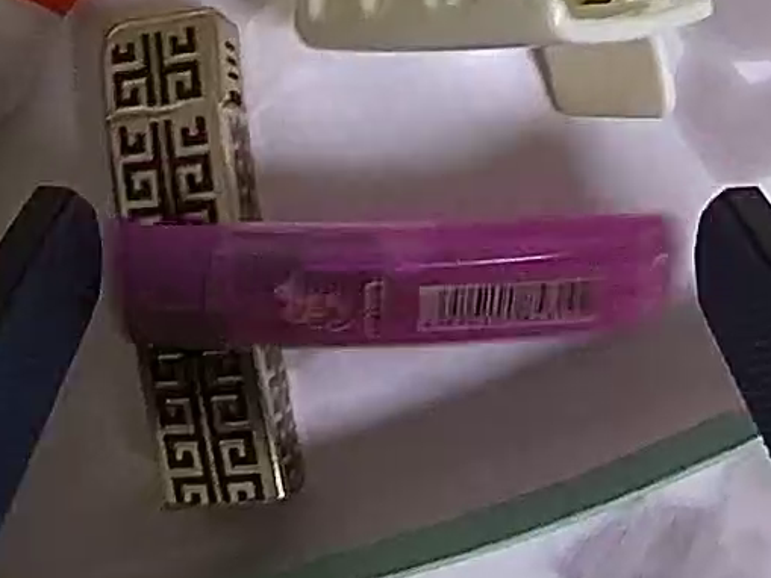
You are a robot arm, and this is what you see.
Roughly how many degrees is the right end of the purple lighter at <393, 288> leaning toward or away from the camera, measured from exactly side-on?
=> toward by 7 degrees
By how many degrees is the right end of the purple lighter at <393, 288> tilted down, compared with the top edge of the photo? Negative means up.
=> -2
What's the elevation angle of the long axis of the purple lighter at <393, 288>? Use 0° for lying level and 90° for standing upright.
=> 0 degrees
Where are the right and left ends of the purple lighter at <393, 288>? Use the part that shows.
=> <673, 265> and <112, 290>
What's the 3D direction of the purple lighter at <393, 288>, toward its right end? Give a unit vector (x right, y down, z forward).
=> (0.99, -0.04, -0.12)
